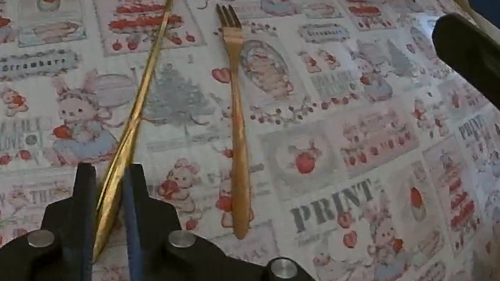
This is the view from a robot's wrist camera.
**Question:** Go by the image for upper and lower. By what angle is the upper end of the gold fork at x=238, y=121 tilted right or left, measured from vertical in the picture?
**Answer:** left by 3 degrees

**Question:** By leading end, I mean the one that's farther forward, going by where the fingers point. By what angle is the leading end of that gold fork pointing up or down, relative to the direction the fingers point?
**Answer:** up by 43 degrees

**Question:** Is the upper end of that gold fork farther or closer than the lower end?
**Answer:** farther

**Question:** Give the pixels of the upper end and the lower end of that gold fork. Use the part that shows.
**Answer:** x=227, y=3 and x=238, y=238

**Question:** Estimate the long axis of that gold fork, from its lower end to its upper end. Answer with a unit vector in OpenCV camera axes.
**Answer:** x=-0.06, y=-0.91, z=0.41

